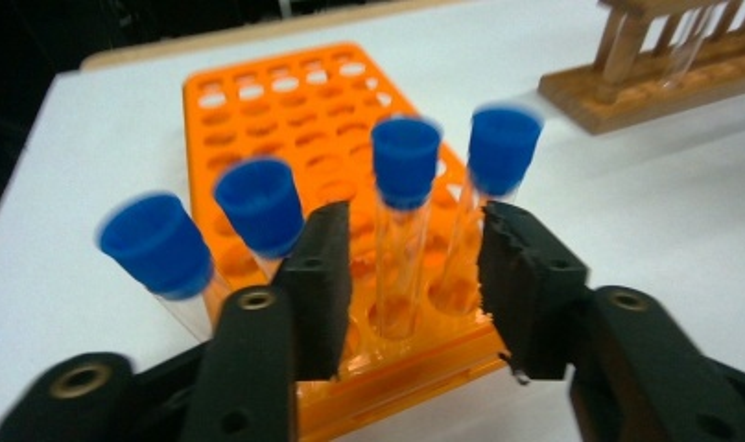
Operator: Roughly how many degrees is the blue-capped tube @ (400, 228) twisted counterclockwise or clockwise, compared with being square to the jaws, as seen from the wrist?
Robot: 0°
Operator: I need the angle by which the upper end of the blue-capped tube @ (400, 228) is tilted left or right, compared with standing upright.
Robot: right by 3°
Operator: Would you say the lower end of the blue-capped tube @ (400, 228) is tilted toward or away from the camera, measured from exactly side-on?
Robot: away
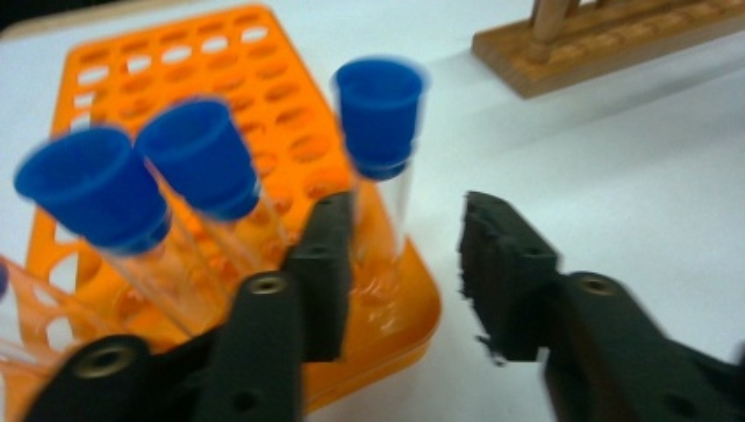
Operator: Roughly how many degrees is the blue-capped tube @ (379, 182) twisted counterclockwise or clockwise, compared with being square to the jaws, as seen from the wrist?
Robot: counterclockwise by 1°
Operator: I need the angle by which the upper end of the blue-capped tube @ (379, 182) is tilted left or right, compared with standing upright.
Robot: right by 2°
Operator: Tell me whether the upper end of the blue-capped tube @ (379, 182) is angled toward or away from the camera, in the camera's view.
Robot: toward
